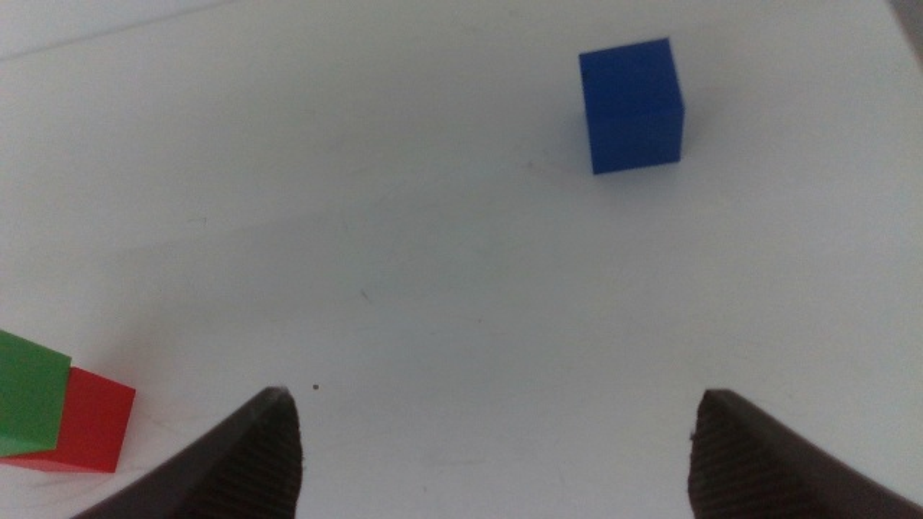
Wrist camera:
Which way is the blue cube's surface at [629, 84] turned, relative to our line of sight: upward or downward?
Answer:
Upward
